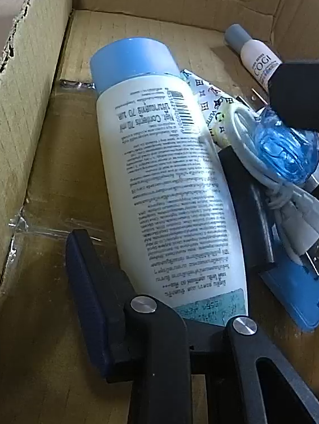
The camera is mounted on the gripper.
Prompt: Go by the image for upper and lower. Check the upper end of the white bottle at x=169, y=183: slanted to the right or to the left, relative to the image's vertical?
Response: left

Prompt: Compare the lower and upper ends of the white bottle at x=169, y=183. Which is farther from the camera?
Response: upper

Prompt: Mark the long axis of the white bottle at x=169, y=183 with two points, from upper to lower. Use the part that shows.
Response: x=122, y=39 and x=198, y=331

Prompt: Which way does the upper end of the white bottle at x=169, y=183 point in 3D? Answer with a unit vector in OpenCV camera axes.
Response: (-0.22, -0.92, 0.33)

